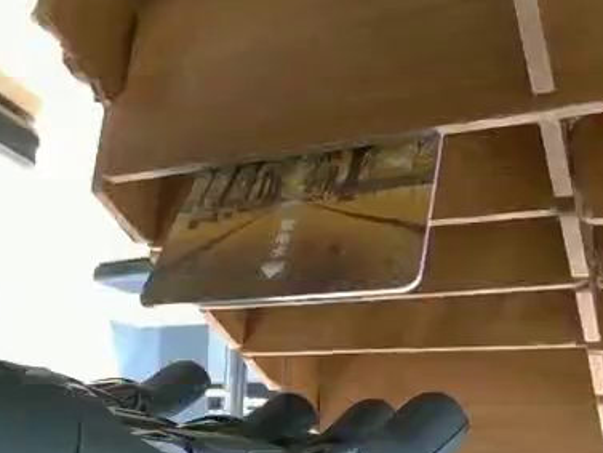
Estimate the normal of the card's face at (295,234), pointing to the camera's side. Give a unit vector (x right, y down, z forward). x=-0.37, y=-0.69, z=-0.62
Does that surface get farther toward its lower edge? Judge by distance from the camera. no
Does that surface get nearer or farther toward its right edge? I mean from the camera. nearer
